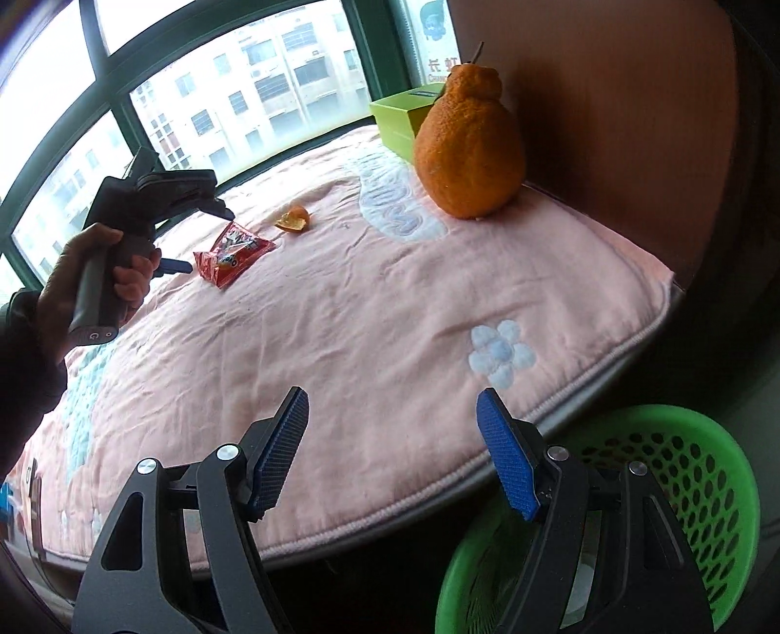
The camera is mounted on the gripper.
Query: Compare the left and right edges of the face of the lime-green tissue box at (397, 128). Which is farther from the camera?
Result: The left edge.
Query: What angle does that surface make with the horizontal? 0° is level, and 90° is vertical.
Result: 90°.
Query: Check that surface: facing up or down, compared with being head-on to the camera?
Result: Down.
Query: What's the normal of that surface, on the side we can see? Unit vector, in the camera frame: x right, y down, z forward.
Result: [-0.92, 0.38, -0.01]
